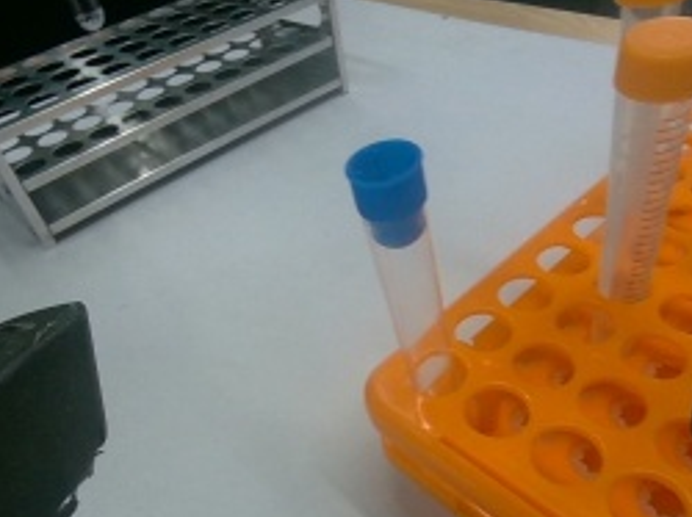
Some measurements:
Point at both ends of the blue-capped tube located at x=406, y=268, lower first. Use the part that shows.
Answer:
x=435, y=390 and x=377, y=142
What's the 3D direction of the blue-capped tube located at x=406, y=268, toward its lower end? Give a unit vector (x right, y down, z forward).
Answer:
(0.23, 0.68, 0.69)
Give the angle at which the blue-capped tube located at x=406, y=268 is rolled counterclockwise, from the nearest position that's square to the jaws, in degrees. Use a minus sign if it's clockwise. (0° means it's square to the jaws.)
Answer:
16
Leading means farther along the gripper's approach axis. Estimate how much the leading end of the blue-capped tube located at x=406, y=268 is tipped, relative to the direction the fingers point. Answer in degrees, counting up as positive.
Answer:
-56
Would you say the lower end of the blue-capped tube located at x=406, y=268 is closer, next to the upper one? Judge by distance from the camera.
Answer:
no
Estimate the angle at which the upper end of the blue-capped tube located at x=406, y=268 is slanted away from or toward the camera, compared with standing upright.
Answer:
toward by 7 degrees
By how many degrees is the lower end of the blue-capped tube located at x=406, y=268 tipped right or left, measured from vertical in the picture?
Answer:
right by 13 degrees
